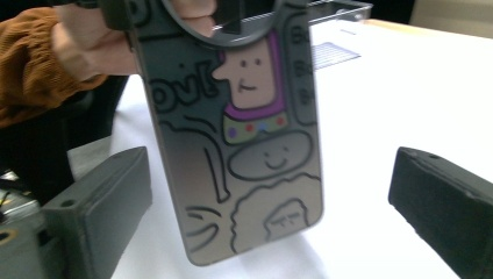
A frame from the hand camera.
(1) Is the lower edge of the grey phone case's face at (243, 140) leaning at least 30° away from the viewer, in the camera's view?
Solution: No.
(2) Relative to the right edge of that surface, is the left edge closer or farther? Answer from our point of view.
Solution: Closer.
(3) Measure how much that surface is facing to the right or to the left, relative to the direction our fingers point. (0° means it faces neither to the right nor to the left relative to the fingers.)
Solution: Right by 13°.
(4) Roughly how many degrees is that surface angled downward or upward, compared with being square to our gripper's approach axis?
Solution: Up by 5°.
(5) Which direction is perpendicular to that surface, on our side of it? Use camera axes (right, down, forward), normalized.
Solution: (0.23, 0.22, -0.95)
